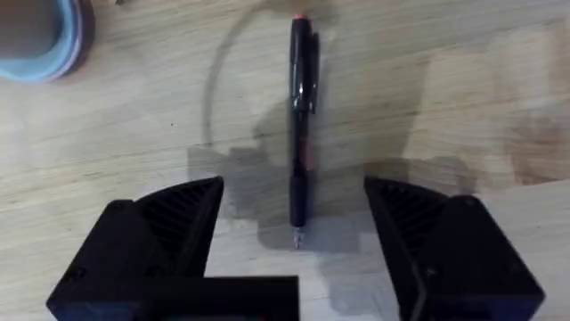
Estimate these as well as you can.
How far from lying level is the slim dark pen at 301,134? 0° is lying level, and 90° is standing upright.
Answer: 0°
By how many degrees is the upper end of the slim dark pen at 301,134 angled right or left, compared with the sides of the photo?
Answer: 1° right
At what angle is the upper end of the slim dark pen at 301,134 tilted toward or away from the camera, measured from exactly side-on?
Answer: 12° toward
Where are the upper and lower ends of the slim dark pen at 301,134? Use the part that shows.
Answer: 304,15 and 299,247
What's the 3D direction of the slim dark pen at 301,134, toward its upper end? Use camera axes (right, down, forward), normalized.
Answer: (0.01, -0.96, -0.26)
